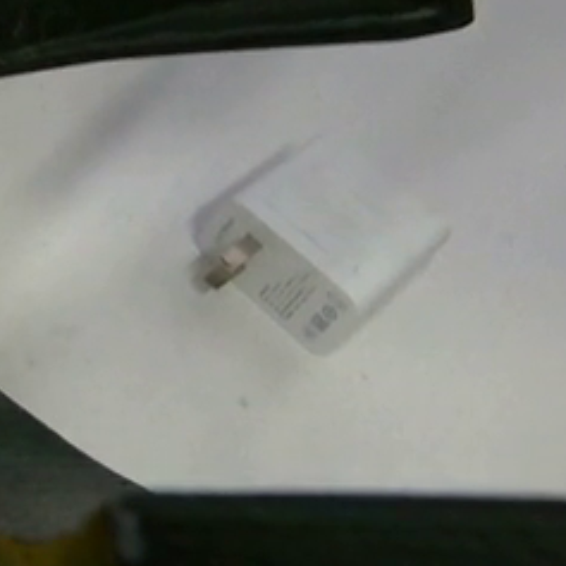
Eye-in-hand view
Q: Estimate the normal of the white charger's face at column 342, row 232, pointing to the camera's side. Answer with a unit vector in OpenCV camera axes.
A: x=0.43, y=-0.52, z=-0.74
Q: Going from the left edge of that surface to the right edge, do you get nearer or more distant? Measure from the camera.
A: more distant
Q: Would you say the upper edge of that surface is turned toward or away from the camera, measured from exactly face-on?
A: away
